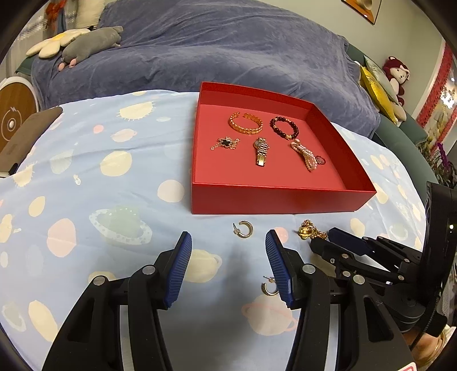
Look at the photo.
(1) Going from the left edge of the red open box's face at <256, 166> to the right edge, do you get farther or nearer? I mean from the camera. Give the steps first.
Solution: Normal (right, down, forward): (0.17, -0.59, -0.79)
Result: Farther.
